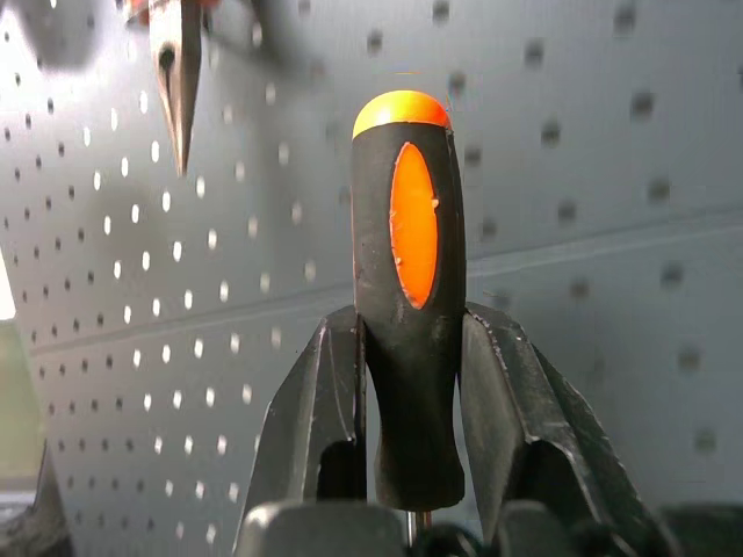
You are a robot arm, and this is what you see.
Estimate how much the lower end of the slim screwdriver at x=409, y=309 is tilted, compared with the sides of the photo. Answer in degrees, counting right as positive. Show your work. Ends: lower x=421, y=541; upper x=396, y=91
Result: 3
